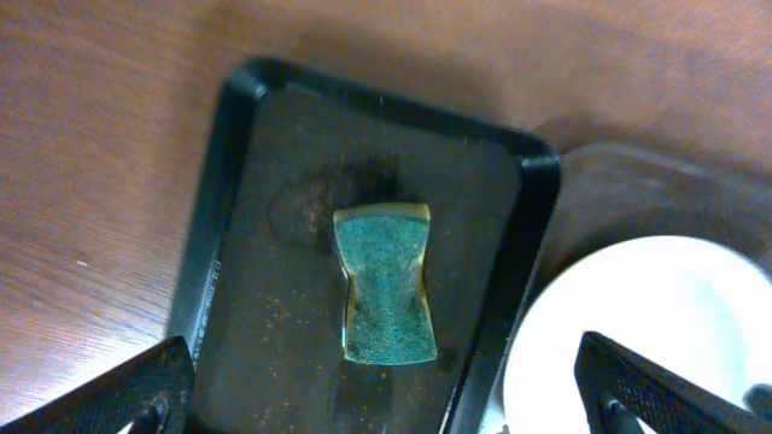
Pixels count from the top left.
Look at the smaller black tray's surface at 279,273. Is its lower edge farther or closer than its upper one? farther
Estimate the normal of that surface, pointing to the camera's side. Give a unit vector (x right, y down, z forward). x=0.01, y=0.11, z=-0.99
